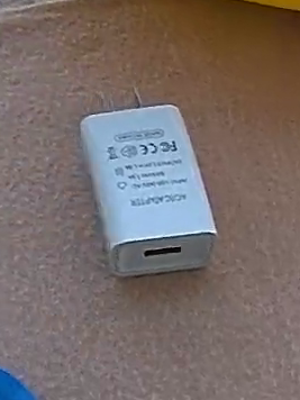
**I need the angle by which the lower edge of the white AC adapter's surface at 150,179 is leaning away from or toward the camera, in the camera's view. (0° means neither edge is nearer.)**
toward by 33 degrees

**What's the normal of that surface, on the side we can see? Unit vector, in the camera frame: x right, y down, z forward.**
(0.06, -0.51, -0.86)

